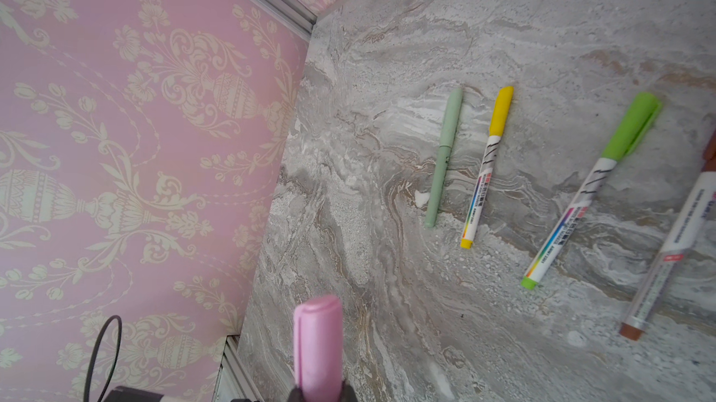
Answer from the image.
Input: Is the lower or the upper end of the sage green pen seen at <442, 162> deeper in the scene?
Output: Upper.
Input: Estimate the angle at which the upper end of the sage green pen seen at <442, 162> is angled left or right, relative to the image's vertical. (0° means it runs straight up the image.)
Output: 11° right.
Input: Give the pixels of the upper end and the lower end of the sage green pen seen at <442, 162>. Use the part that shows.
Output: <456, 88> and <429, 227>
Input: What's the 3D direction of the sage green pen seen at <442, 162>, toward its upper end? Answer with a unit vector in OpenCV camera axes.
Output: (0.18, -0.98, 0.11)
